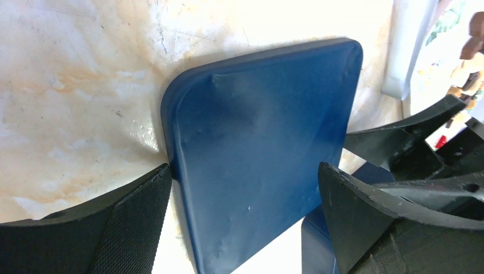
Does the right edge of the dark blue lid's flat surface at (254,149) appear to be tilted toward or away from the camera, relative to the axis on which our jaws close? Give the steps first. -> Normal (right, down, forward): x=0.60, y=0.40, z=-0.69
Line between the fingertips: x=1.00, y=0.00, z=-0.02
Result: away from the camera
